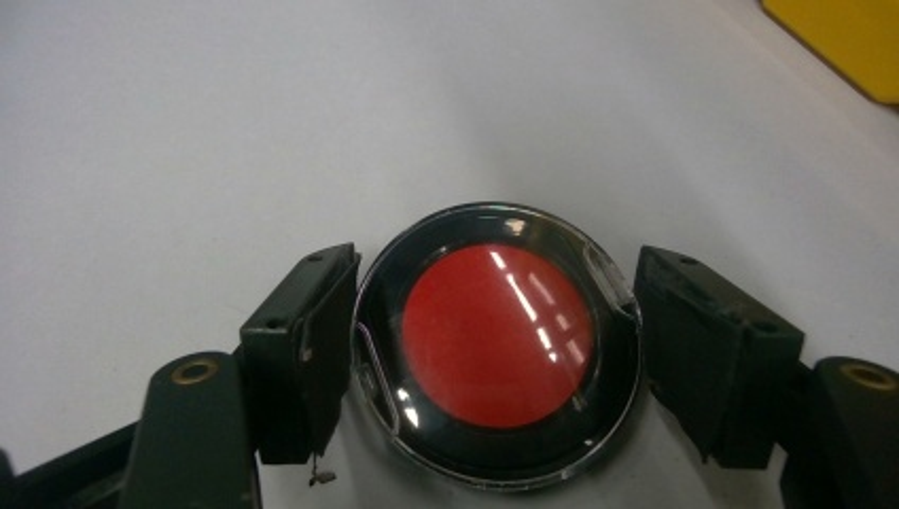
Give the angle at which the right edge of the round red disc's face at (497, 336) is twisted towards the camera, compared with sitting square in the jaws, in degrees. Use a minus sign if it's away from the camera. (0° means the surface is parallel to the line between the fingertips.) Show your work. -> Normal (right, down, forward): (-0.02, -0.44, -0.90)
Line between the fingertips: (1.00, 0.01, 0.01)
Result: 2
